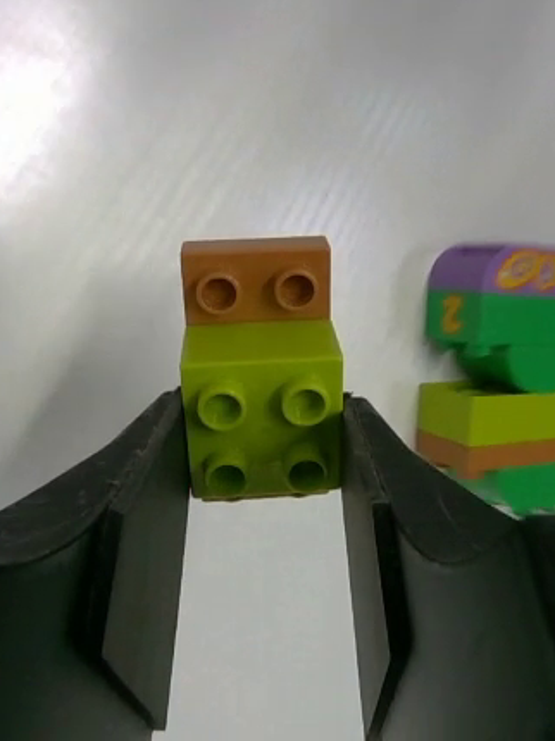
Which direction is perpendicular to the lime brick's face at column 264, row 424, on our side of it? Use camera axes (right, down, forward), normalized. x=0.06, y=0.36, z=-0.93
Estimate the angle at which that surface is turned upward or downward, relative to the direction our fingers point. Upward by 32 degrees
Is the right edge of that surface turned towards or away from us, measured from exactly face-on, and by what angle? Away from us by 3 degrees
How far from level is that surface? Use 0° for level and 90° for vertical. 26 degrees
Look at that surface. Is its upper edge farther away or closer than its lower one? Closer
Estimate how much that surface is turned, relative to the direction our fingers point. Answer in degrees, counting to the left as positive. -6
